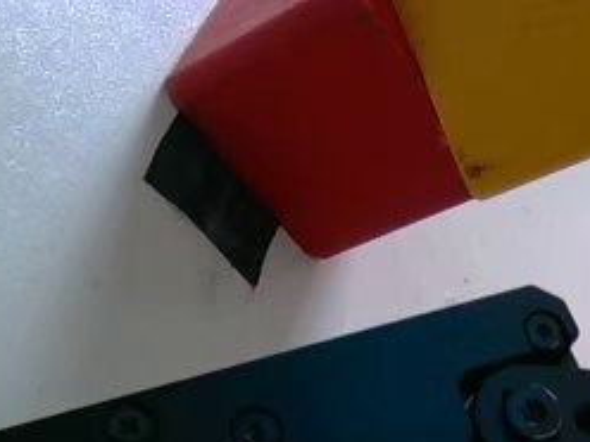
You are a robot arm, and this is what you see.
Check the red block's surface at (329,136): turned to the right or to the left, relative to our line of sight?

left

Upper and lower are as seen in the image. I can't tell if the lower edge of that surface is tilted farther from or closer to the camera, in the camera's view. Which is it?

farther

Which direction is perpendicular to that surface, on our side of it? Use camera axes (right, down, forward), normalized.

[-0.30, 0.61, -0.74]

